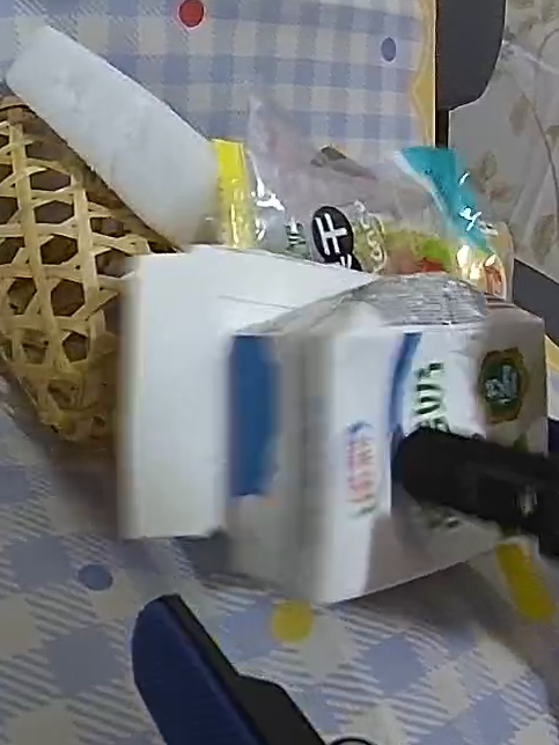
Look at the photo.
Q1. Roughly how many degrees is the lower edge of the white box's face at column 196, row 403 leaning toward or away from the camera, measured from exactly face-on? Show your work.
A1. Normal (right, down, forward): x=0.57, y=0.07, z=-0.82
Result: away from the camera by 7°

